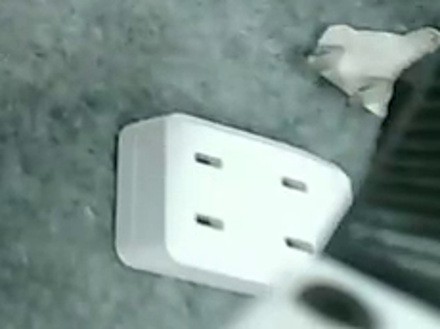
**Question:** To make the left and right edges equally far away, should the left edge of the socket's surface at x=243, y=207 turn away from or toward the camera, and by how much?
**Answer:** turn it 41 degrees away from the camera

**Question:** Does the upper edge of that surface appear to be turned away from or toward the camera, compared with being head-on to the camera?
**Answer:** away

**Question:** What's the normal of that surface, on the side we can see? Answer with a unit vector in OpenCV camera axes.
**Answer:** [0.64, -0.16, -0.75]

